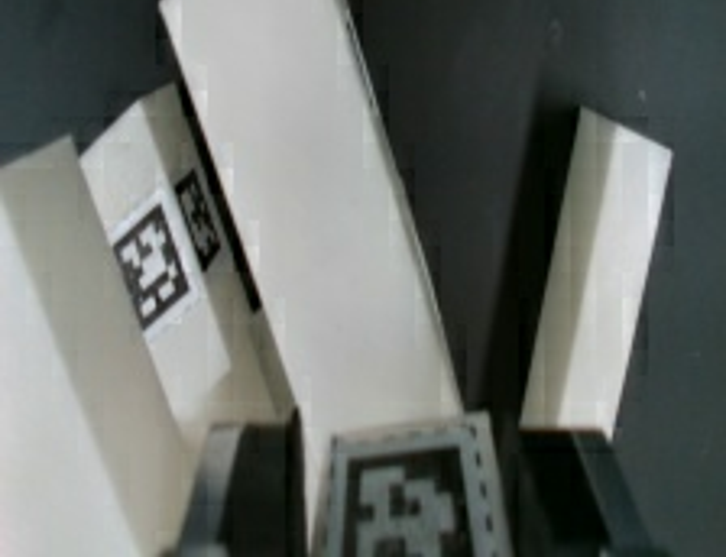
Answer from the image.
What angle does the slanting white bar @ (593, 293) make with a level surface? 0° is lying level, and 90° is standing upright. 1 degree
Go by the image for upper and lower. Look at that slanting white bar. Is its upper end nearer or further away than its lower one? nearer
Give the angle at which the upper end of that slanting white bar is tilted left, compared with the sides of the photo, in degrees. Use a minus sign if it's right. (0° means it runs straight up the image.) -12
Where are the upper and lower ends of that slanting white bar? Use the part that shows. (627, 128) and (558, 455)
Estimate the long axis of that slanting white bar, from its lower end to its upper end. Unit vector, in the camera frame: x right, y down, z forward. (0.25, -0.92, -0.30)
